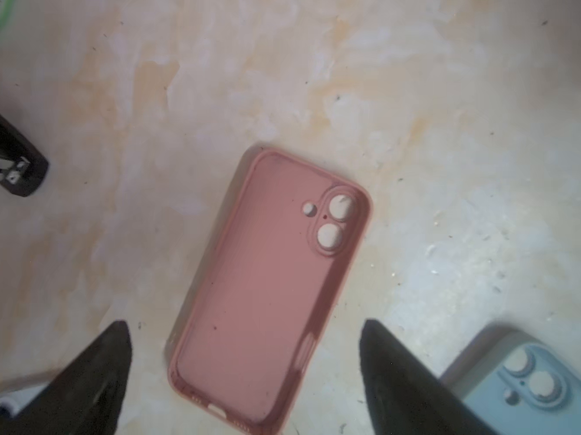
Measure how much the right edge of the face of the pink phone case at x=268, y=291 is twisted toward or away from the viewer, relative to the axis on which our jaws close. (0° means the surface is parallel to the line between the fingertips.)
7 deg toward.

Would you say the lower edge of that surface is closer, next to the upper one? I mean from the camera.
Nope.

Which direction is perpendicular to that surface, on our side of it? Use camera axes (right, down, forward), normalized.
x=0.04, y=0.10, z=-0.99

